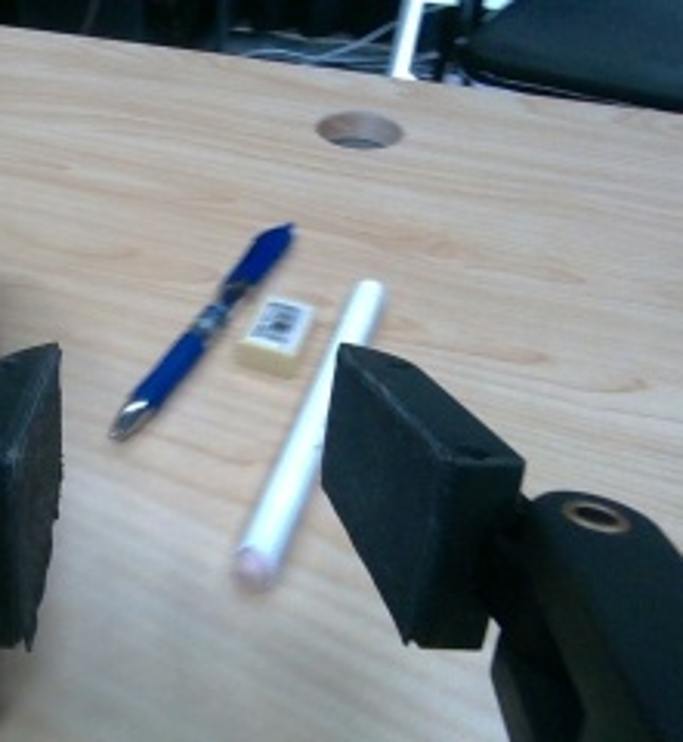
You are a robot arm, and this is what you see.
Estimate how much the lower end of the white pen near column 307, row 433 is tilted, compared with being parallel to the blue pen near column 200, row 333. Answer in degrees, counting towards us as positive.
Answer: 3
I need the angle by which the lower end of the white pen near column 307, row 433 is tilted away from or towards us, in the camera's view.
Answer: 45° towards us
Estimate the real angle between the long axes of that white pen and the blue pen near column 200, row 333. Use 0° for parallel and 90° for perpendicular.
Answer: 6°
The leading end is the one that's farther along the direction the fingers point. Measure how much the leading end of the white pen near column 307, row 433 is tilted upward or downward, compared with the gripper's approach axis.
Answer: 27° upward
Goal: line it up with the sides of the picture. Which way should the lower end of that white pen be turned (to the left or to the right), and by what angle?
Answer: turn it 21° to the right
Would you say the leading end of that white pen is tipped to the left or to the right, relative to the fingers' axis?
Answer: to the right
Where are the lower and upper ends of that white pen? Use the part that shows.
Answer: column 247, row 586 and column 367, row 279
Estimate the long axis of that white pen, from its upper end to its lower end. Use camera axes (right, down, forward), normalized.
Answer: (-0.22, 0.63, -0.75)
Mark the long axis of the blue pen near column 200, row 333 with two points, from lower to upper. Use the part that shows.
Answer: column 115, row 440 and column 287, row 223
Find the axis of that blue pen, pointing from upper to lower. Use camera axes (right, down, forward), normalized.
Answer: (-0.33, 0.62, -0.71)
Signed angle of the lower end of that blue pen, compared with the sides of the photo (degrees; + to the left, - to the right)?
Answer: 38
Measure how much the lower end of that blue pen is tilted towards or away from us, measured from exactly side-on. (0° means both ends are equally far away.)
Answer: 44° towards us
